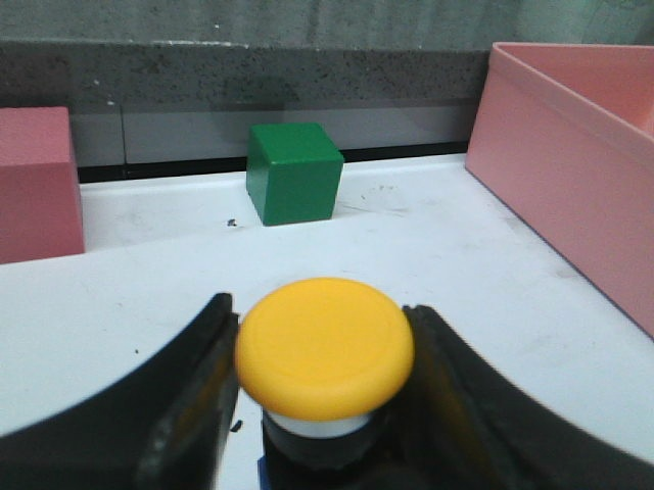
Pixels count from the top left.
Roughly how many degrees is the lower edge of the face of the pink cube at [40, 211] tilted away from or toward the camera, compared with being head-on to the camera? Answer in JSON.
{"direction": "away", "degrees": 36}

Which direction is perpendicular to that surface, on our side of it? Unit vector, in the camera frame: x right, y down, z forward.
[0.39, 0.63, -0.67]

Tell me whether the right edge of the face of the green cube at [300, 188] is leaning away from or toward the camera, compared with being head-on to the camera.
away

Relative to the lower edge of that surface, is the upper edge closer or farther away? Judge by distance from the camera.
closer

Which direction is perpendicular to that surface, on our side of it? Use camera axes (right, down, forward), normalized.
[0.35, 0.62, -0.70]

